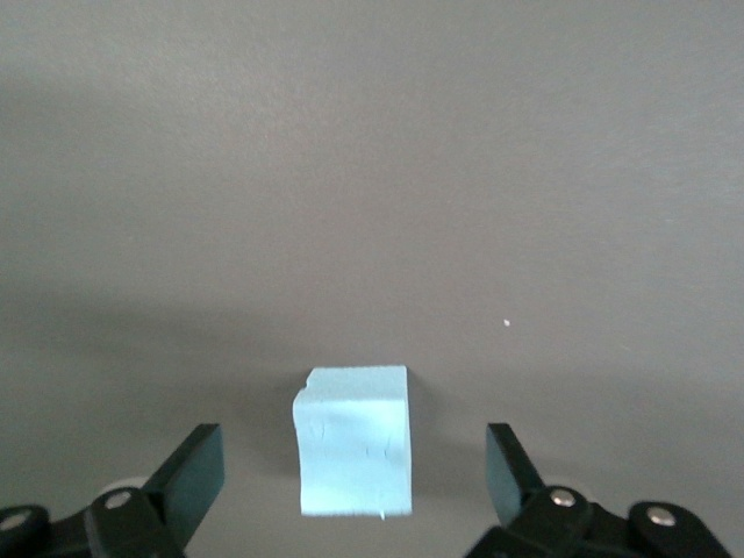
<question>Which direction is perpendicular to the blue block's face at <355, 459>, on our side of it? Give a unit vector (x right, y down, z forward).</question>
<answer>(-0.04, 0.09, -0.99)</answer>
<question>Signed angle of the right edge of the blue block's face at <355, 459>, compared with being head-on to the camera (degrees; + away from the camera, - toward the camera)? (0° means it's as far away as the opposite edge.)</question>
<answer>-5</answer>
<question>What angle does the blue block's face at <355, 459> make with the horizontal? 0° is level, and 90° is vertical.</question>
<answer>1°</answer>
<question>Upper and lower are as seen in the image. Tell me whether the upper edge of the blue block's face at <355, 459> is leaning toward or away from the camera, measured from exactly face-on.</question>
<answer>toward</answer>
